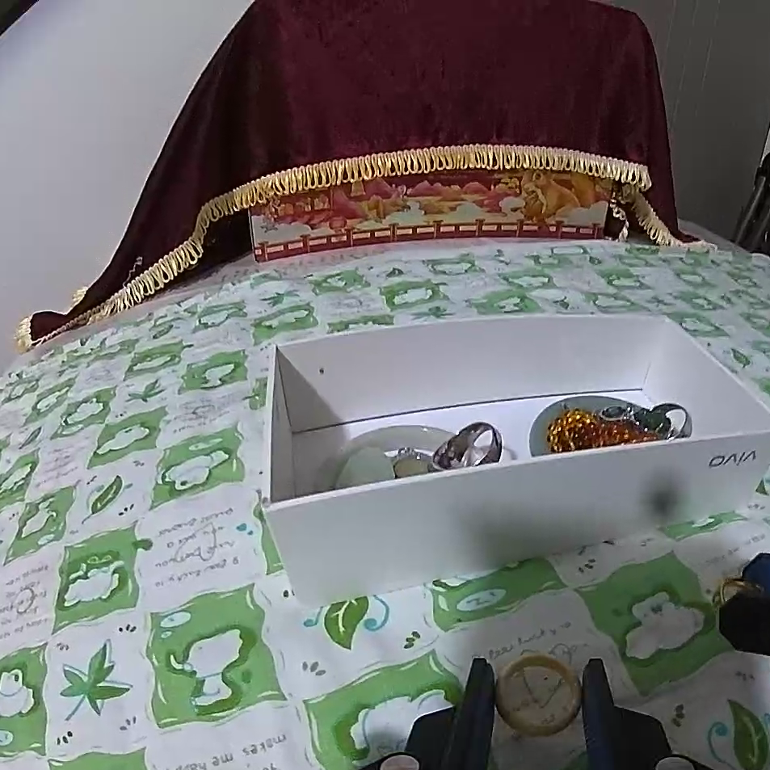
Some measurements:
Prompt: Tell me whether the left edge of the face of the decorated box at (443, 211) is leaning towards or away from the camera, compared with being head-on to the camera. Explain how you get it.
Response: Normal (right, down, forward): (0.11, 0.54, -0.83)
Result: towards

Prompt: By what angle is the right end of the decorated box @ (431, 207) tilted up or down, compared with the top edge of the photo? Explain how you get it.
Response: Ends: right (613, 208); left (252, 236)
Result: 5° up

